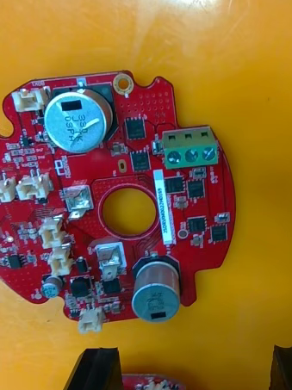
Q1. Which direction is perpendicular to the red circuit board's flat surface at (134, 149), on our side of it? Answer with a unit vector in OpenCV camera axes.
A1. (-0.05, 0.35, -0.93)

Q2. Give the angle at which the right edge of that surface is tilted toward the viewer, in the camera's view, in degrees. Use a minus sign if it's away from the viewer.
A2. 5

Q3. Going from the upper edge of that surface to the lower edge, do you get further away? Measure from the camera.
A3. Yes

